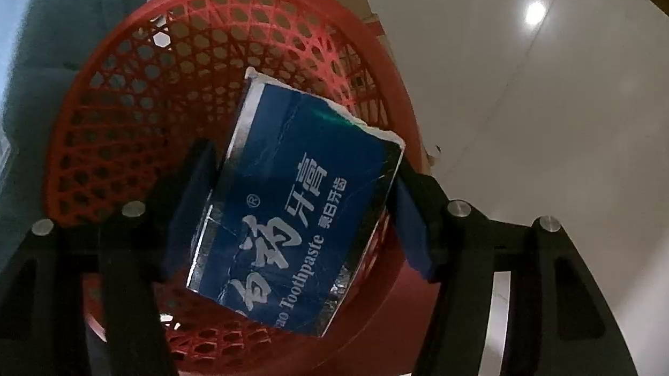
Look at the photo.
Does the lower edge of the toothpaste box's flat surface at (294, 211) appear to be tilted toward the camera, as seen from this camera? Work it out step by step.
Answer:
Normal (right, down, forward): (0.03, 0.15, -0.99)
Result: No.
